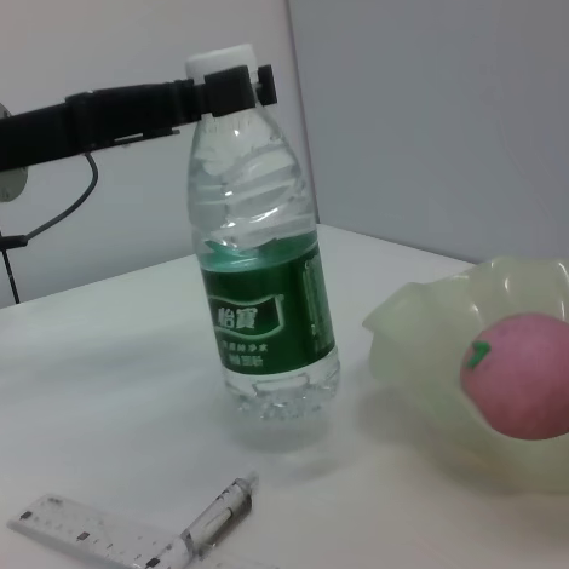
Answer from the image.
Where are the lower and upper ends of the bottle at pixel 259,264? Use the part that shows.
287,418 and 231,109
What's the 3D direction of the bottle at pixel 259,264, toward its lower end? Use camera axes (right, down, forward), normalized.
(0.16, 0.95, 0.26)
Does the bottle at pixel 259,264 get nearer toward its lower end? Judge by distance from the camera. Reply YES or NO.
NO
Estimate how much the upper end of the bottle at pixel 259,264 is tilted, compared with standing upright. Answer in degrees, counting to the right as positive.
-2
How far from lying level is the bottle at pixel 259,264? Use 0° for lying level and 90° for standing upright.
86 deg.
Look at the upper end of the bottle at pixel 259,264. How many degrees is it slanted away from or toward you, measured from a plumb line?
Away by 3 deg.
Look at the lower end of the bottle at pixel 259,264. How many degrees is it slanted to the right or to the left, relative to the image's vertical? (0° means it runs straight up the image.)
Right by 10 deg.
